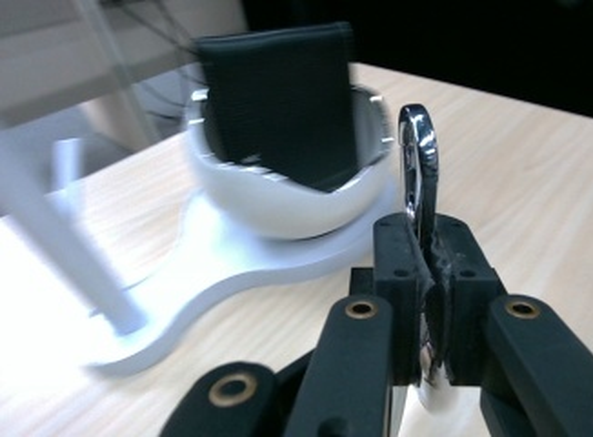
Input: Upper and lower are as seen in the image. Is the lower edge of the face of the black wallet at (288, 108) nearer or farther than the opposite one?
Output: Farther
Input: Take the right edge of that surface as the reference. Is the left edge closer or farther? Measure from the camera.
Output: Closer
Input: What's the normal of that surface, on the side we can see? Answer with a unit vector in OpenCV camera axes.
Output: (0.45, 0.37, -0.81)
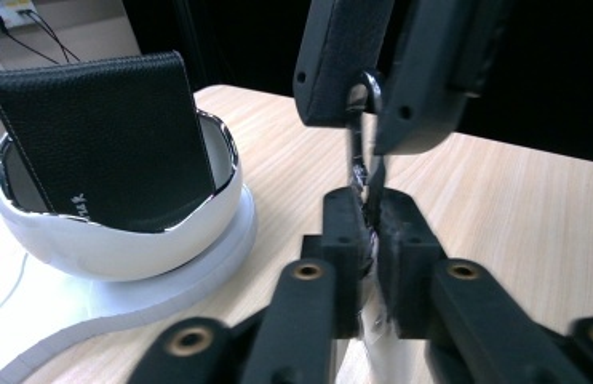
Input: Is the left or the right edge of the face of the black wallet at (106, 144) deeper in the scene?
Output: Right
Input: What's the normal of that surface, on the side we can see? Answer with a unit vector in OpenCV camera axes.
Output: (0.65, 0.28, -0.71)
